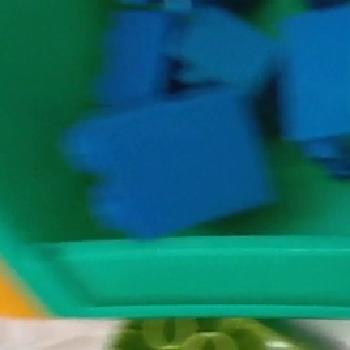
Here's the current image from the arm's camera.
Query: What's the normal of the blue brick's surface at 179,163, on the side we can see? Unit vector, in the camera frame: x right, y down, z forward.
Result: x=0.12, y=0.02, z=-0.99
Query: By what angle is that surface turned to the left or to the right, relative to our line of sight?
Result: 8° right
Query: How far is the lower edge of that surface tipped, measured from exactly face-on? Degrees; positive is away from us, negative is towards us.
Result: 0
